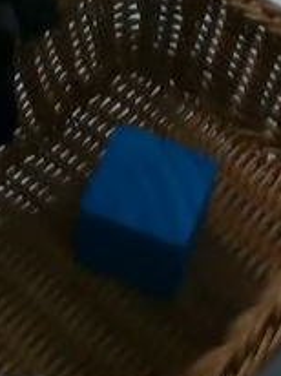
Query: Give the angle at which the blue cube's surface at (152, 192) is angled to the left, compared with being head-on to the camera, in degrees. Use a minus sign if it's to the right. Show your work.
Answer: Normal (right, down, forward): [0.13, -0.61, -0.78]
Result: -10
